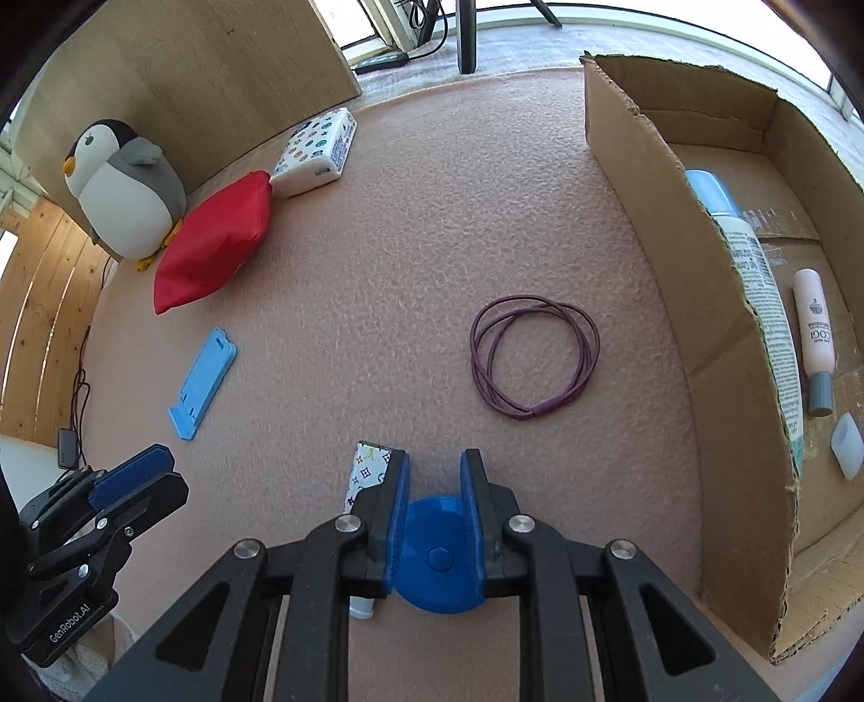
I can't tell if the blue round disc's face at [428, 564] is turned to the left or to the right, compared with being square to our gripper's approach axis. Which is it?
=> to the left
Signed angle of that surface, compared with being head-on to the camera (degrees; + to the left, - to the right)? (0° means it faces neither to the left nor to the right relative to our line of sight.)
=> 16
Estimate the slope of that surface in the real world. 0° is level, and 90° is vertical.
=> 3 degrees
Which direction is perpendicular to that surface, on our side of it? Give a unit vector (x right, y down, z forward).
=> [-0.25, -0.29, -0.92]
